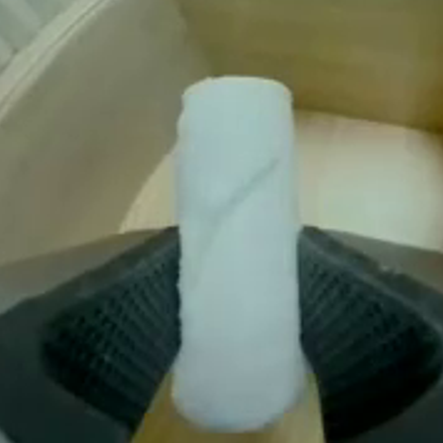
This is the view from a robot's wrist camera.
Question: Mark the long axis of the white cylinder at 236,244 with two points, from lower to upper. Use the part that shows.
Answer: 238,429 and 235,78

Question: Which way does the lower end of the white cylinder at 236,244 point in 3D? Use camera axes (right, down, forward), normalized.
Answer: x=0.00, y=1.00, z=0.10

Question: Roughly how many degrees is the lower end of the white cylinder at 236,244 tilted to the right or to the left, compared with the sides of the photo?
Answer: 1° right

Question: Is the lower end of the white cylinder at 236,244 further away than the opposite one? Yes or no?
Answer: yes

